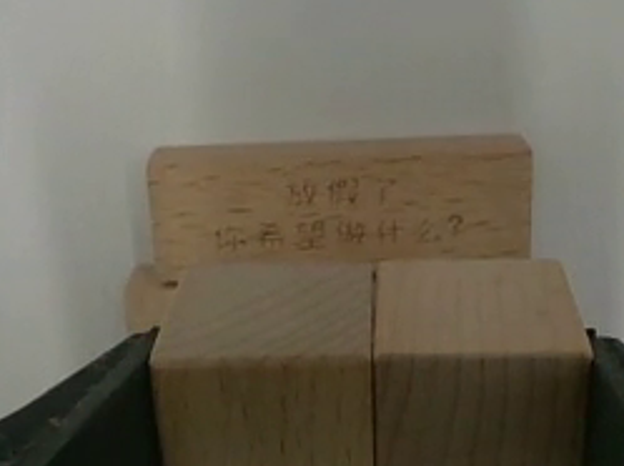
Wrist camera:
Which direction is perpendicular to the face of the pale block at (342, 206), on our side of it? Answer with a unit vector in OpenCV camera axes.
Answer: [-0.03, 0.30, -0.95]
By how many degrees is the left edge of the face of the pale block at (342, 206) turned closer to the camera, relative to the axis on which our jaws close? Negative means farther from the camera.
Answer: 4
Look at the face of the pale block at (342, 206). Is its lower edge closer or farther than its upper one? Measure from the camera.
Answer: Farther.
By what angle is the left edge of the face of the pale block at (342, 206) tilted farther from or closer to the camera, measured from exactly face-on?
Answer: 0 degrees.
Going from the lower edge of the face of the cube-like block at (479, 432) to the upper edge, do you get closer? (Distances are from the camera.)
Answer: Yes.
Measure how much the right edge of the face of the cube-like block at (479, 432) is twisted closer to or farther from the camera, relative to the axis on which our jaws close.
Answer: 0 degrees.
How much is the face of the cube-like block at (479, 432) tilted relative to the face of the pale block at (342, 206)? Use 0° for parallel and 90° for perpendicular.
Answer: 7 degrees.
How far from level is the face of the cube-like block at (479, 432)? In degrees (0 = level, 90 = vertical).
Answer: 6 degrees.
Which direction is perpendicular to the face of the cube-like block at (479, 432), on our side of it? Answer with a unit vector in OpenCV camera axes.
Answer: [-0.09, 0.41, -0.91]
